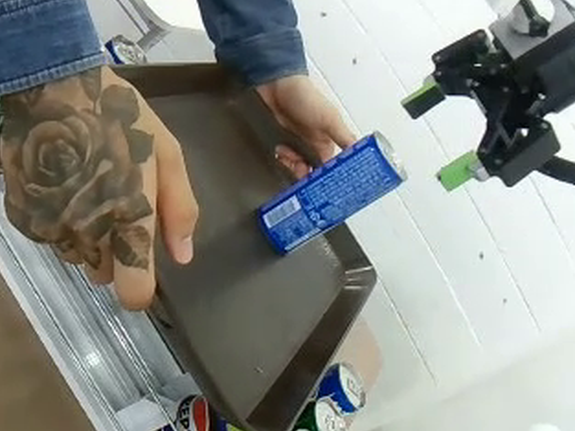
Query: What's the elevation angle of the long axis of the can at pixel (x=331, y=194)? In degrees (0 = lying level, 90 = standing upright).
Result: 83°.
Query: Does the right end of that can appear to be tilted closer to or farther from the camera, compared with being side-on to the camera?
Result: Closer.
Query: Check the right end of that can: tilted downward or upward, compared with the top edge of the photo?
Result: Up.
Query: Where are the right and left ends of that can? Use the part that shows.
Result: (x=394, y=152) and (x=268, y=236)
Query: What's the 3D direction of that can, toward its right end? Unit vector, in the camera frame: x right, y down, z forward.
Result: (0.73, -0.49, -0.48)
